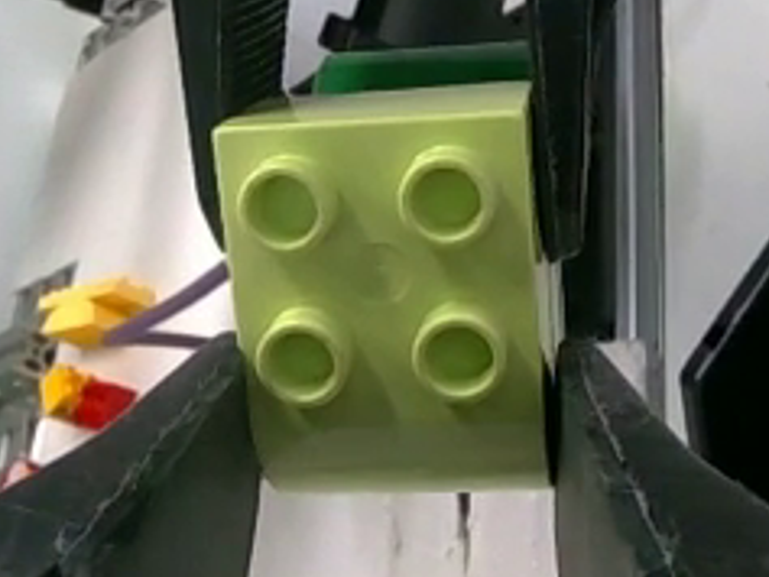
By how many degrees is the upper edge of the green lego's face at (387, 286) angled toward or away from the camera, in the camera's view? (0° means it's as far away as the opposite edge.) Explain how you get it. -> Normal (right, down, forward): x=-0.08, y=0.29, z=-0.95
Result: 17 deg toward the camera
